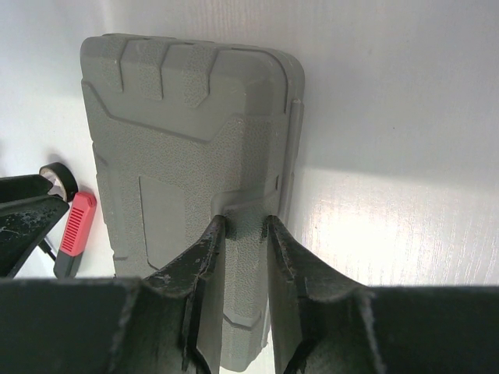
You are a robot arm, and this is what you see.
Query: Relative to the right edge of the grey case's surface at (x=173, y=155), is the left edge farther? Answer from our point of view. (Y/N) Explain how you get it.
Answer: Normal (right, down, forward): (-0.48, 0.37, -0.79)
Result: Y
